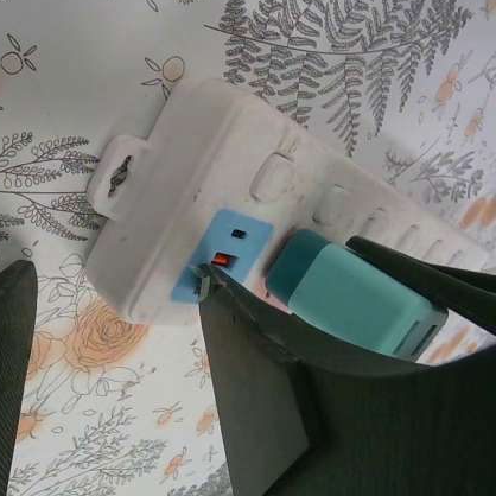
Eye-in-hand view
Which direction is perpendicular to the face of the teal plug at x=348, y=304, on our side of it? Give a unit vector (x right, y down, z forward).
[-0.55, -0.08, -0.83]
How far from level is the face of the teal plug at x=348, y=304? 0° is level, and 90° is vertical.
89 degrees
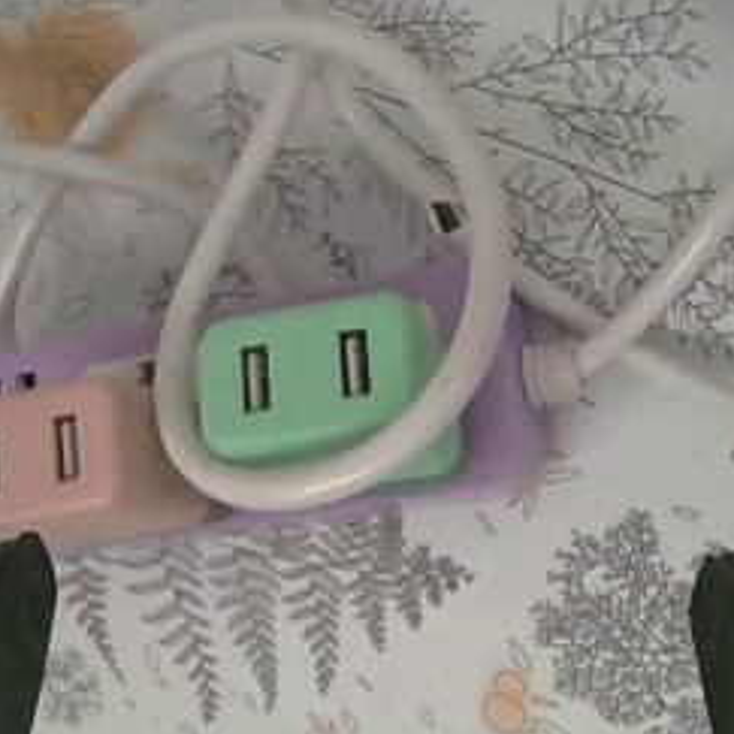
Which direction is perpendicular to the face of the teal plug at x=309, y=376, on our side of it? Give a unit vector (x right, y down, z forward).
[-0.28, -0.25, -0.93]
